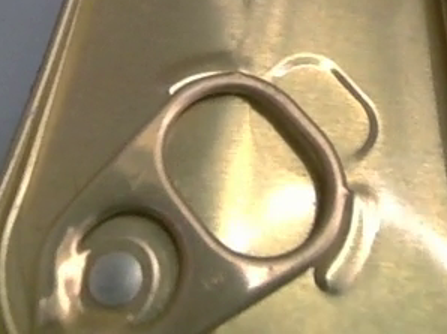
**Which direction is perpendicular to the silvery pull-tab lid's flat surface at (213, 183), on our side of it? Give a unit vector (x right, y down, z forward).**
(0.11, -0.33, -0.94)

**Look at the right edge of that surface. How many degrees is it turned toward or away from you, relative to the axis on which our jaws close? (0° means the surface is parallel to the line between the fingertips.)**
Away from me by 9°

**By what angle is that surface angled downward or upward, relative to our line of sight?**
Upward by 18°

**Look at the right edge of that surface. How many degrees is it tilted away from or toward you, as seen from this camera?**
Away from me by 6°

